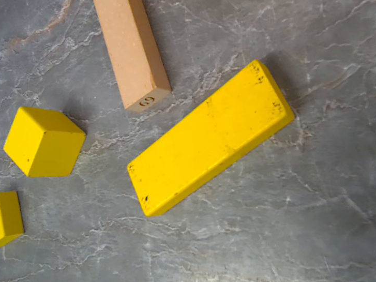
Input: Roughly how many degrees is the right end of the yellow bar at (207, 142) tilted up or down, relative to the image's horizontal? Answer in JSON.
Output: {"direction": "up", "degrees": 38}
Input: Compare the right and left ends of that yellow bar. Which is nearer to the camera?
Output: Right.
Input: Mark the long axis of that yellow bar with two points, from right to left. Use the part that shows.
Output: (279, 86) and (134, 199)
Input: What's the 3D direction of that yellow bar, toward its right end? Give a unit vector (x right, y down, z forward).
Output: [0.72, -0.54, -0.43]
